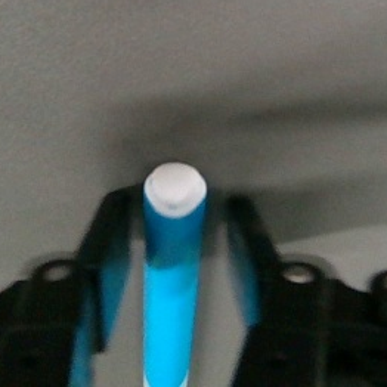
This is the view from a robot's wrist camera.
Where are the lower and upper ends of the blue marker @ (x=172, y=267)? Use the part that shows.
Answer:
(x=165, y=386) and (x=177, y=163)
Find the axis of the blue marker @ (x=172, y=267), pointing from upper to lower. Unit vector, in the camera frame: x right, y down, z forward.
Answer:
(-0.05, 0.69, 0.72)
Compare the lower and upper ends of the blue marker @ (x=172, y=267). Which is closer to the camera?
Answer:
The upper end
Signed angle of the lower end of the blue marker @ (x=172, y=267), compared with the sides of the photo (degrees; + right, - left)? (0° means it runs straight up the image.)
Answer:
-3
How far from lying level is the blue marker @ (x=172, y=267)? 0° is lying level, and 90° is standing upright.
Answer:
3°
